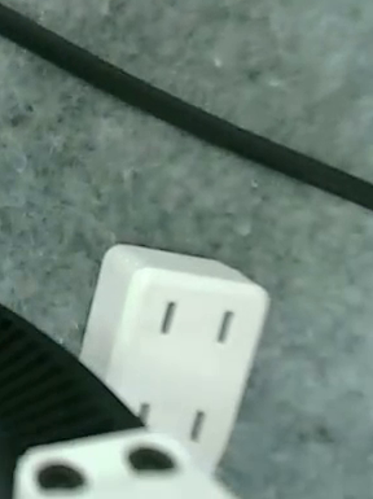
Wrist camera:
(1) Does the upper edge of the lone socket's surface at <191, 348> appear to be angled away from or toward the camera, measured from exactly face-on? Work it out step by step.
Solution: Normal (right, down, forward): x=0.39, y=0.22, z=-0.89
Result: toward
